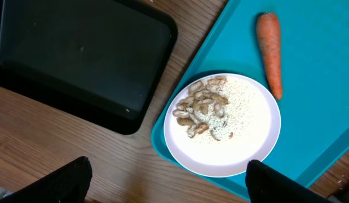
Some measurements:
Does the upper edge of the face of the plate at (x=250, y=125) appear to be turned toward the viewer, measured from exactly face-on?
yes
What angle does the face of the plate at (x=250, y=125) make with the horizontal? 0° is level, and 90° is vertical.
1°
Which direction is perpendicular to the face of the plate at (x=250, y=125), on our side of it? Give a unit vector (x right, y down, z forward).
(0.00, 0.34, -0.94)
